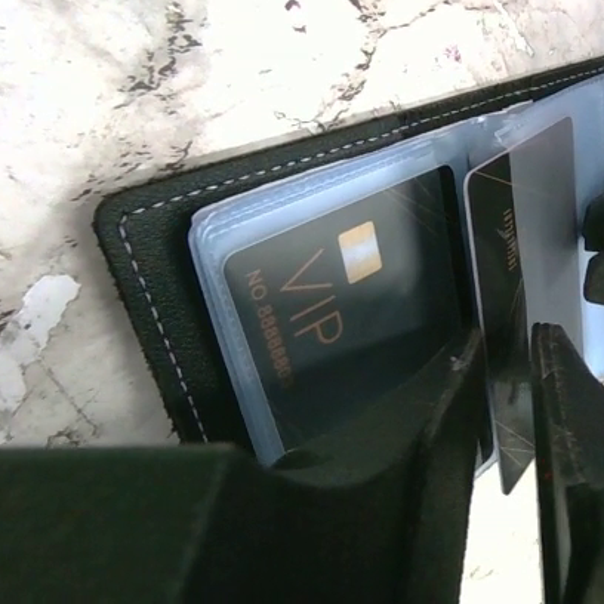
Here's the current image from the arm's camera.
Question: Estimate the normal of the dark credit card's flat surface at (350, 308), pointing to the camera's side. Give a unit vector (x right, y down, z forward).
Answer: (0.51, 0.27, -0.82)

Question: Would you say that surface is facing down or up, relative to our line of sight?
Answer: down

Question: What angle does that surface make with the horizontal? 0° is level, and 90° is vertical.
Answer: 2°

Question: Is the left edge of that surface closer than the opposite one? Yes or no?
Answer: yes

